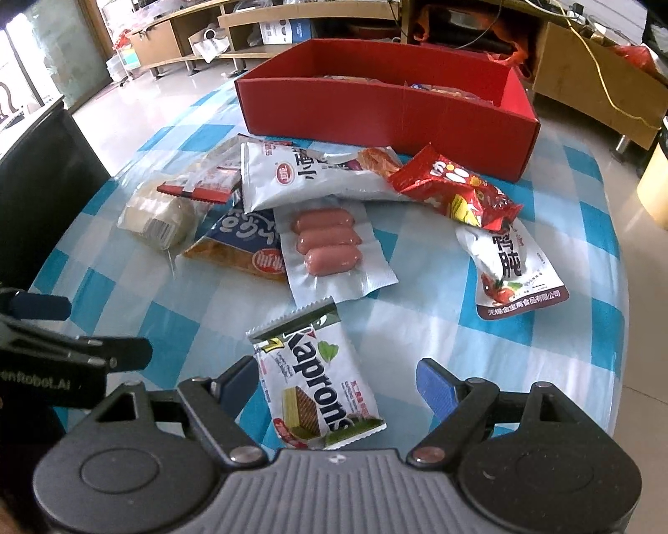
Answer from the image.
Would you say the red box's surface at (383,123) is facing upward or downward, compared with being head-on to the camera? down
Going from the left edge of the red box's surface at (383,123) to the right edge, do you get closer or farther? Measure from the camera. closer
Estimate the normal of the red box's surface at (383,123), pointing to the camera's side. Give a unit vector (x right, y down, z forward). (-0.35, 0.78, -0.53)
